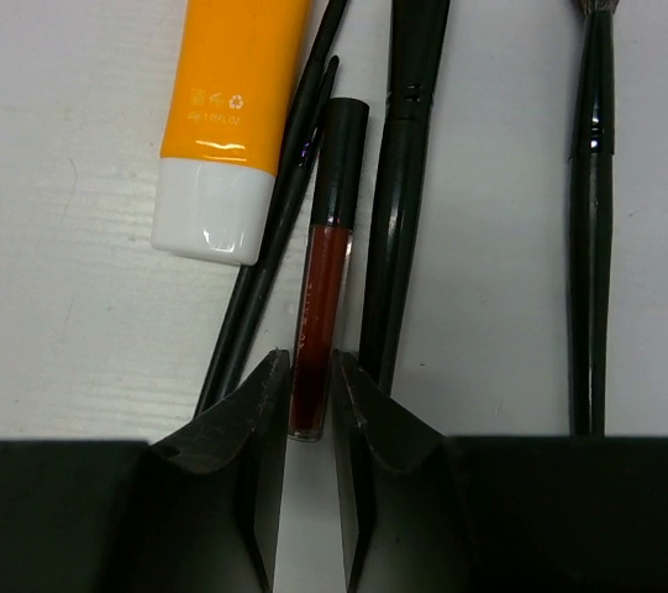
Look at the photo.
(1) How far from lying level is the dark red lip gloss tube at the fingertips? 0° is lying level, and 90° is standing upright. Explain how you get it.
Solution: Ends: upper [349, 98]; lower [302, 440]
Axis, lower to upper (right, down, forward): x=0.14, y=-0.99, z=-0.04
Up: x=-0.01, y=0.04, z=-1.00
Result: 0 deg.
